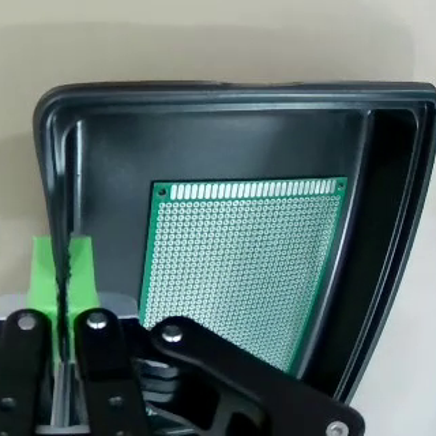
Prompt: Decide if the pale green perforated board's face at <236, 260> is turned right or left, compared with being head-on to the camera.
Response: right

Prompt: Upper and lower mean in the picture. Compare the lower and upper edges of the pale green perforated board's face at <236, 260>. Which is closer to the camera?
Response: upper

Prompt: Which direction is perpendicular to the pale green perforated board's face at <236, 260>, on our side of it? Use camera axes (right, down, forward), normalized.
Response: (0.30, 0.48, -0.82)

